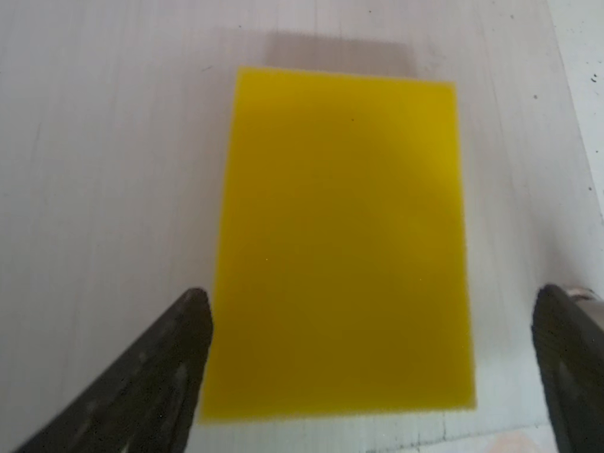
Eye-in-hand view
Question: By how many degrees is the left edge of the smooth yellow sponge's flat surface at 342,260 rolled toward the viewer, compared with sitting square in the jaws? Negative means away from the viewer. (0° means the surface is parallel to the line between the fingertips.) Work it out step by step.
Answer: Normal (right, down, forward): (-0.02, -0.05, -1.00)
Line between the fingertips: (0.99, 0.02, -0.16)
Result: 8

